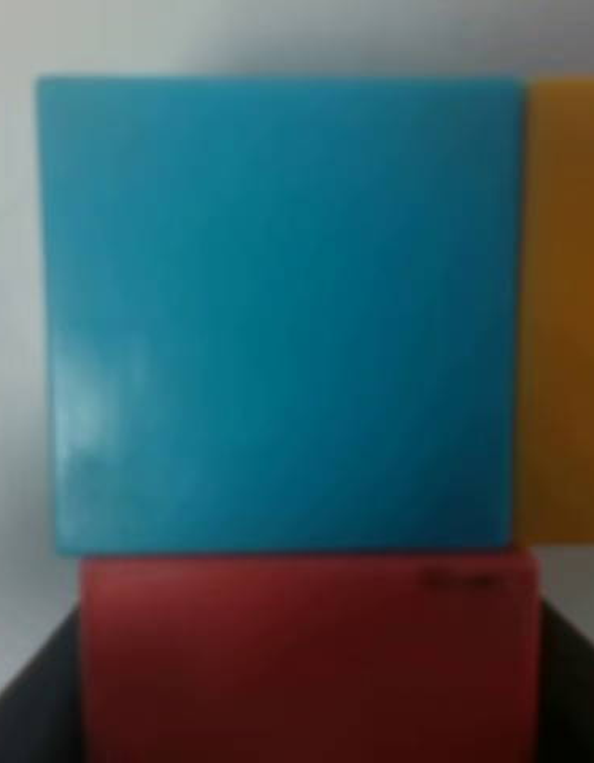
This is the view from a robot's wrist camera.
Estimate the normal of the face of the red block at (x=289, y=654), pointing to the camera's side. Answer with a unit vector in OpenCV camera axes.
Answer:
(0.04, 0.16, -0.99)
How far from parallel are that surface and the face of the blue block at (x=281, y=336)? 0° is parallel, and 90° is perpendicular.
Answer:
3°
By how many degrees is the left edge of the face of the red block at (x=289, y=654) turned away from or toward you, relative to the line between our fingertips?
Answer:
0°
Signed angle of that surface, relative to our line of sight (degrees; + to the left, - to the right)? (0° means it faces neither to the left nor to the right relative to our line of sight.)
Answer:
-2
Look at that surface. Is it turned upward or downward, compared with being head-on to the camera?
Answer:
downward
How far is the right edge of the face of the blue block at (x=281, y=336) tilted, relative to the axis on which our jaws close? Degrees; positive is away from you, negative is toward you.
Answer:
2
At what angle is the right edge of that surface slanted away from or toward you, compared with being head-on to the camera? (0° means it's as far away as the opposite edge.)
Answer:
4° away from me
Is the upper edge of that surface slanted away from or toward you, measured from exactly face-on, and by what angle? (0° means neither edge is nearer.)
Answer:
8° toward me
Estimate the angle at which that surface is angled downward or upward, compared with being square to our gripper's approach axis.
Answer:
12° upward
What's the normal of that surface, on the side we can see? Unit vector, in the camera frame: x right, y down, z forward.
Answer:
(0.09, 0.18, -0.98)
